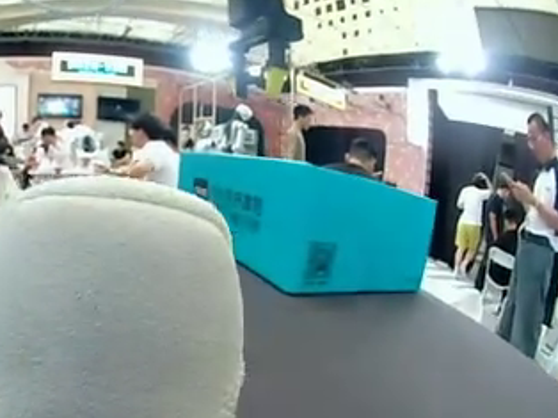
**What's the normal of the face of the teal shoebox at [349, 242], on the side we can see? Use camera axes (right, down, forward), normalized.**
(0.59, 0.17, -0.79)

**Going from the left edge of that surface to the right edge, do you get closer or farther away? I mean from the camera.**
Farther away.

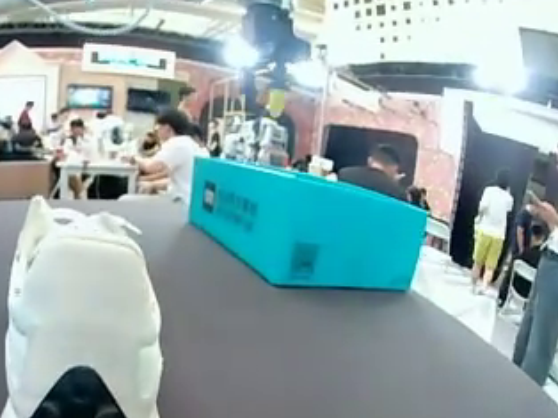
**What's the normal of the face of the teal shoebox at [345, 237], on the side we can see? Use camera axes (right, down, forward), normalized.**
(0.52, 0.20, -0.83)

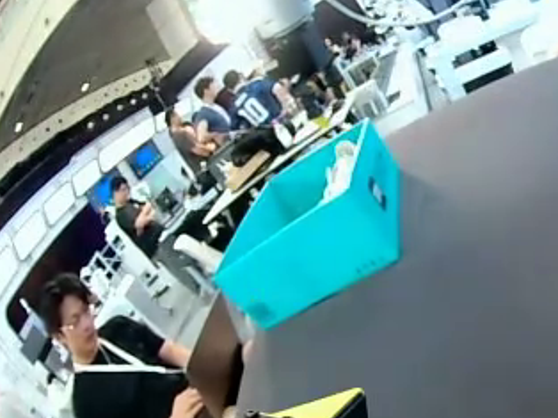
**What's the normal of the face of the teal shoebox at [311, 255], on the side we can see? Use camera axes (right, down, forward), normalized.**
(-0.24, 0.49, -0.84)

